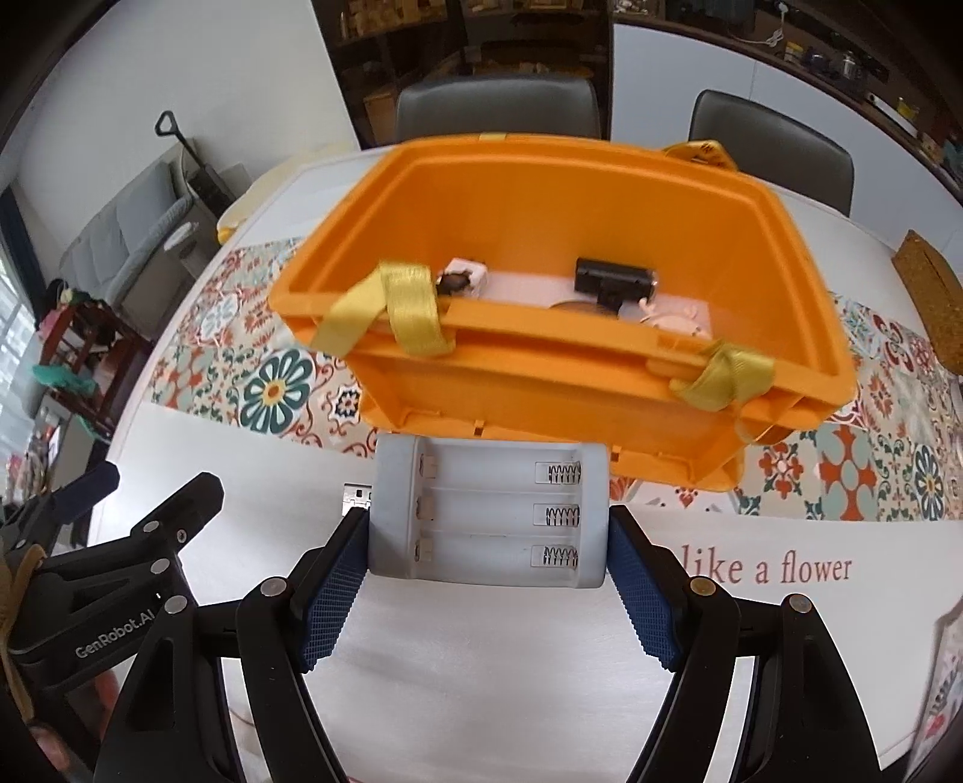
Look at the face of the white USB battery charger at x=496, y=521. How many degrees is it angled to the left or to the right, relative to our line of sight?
2 degrees to the left.
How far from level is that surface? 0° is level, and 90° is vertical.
10 degrees.
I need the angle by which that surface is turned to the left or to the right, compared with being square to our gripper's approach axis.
4 degrees to the left.
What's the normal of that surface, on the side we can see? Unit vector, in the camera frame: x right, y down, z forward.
x=-0.08, y=-0.34, z=-0.94
